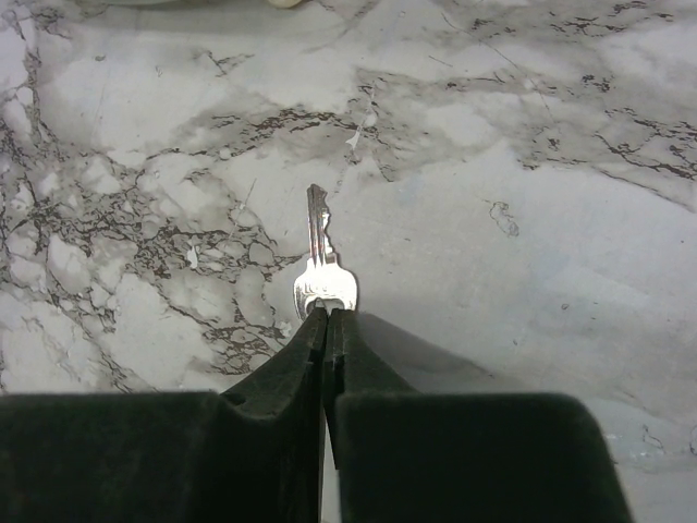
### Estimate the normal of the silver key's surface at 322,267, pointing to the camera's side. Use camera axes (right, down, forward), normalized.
x=-0.40, y=-0.09, z=-0.91

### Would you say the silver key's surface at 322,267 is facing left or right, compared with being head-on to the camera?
Left.

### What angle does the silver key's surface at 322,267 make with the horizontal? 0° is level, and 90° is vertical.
0°.

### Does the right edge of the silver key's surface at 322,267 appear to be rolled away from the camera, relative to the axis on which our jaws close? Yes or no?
No.

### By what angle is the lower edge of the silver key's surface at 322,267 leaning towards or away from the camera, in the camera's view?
Towards the camera by 5°.

